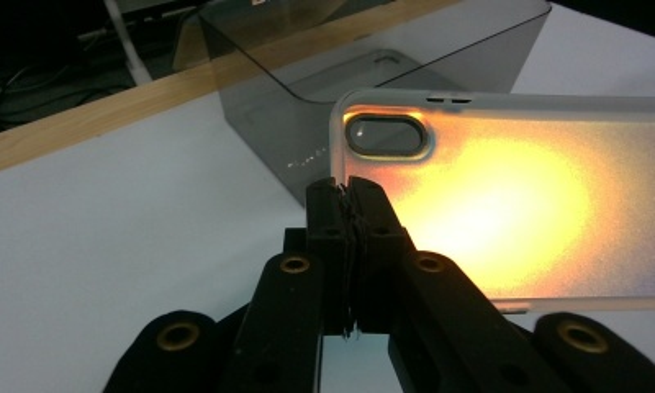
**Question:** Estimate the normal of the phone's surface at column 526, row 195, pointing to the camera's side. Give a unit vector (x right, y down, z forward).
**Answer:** x=0.06, y=-0.26, z=-0.96

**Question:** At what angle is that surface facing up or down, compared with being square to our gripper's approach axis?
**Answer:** up by 33°

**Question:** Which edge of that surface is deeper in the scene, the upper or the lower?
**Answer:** upper

